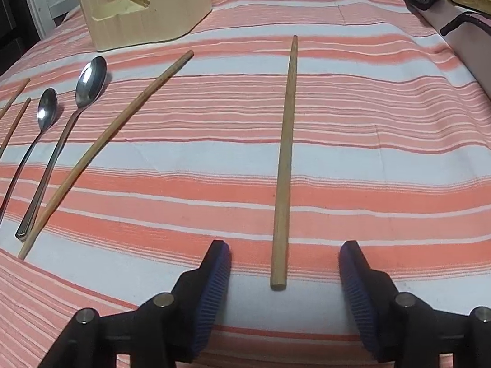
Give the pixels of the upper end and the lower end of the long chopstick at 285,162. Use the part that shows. 294,35 and 276,290
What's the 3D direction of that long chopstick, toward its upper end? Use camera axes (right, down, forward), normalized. x=0.14, y=-0.81, z=0.57
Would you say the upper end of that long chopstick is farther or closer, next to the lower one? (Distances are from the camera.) farther
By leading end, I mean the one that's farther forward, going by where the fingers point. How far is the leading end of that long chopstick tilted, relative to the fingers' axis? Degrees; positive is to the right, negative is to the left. 4
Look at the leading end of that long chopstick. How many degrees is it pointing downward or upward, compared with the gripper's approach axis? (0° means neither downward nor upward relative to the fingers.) upward by 37 degrees
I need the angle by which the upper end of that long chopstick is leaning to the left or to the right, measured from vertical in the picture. to the right by 4 degrees
